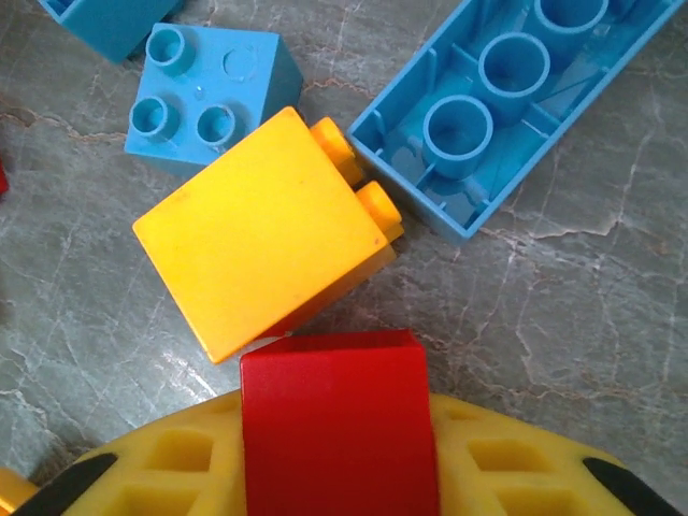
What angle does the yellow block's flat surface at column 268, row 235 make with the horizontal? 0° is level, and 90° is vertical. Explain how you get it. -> Normal (right, down, forward): [-0.18, -0.09, -0.98]
Up: [-0.18, -0.08, -0.98]
Result: 1 deg.
